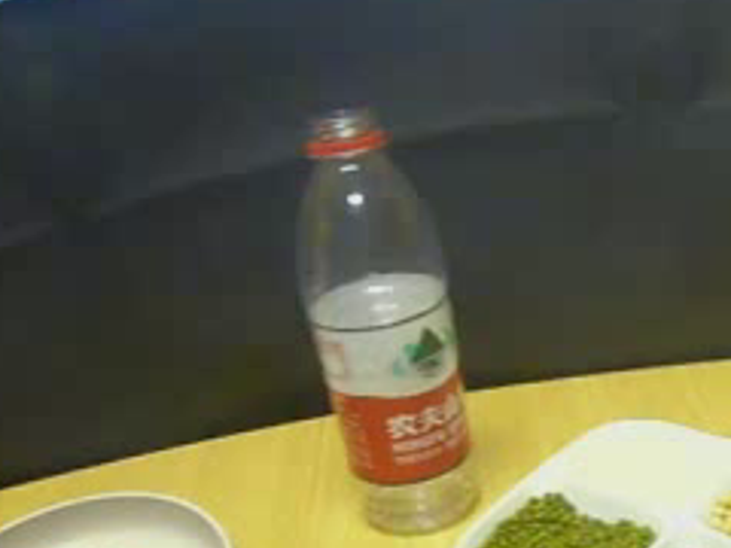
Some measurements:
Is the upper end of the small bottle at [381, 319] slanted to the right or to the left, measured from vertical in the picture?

To the left

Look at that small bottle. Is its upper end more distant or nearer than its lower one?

Nearer

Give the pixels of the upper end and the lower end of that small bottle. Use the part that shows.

[343, 110] and [422, 532]

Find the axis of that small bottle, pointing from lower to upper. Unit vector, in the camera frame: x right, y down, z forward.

[-0.17, -0.97, -0.18]

